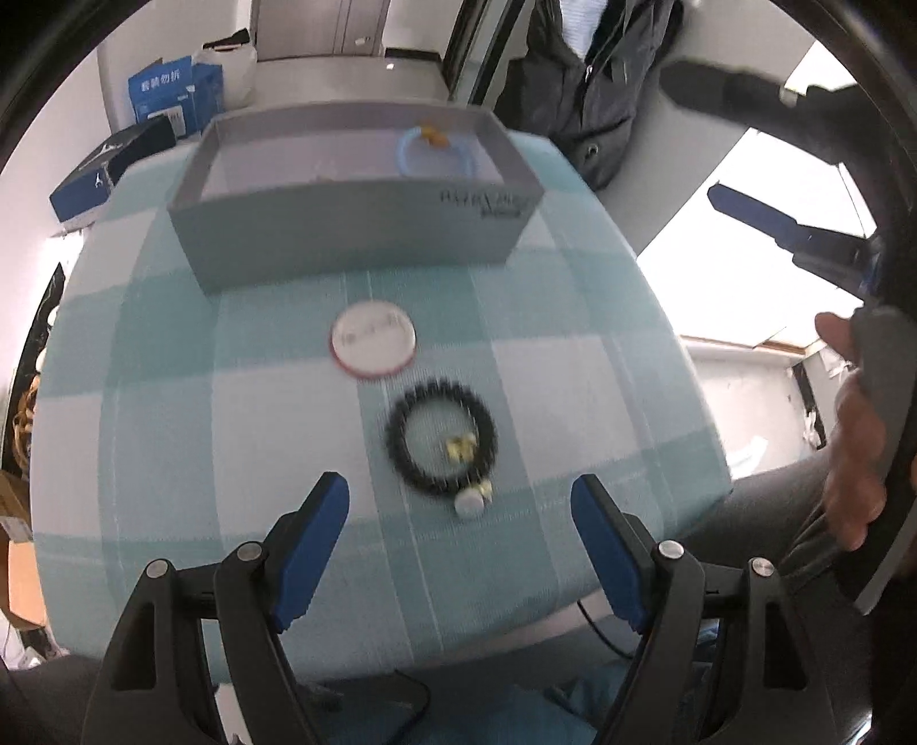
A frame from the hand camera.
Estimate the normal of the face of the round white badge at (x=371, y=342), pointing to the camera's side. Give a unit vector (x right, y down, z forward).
[0.26, -0.40, -0.88]
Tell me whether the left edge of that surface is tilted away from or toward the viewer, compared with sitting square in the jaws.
Toward.
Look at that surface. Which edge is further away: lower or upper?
Upper.
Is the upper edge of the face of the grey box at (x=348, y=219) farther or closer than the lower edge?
Closer.
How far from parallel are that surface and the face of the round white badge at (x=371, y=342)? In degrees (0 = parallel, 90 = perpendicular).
89°.
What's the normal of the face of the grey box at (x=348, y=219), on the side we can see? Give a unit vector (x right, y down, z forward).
[0.26, 0.90, -0.36]
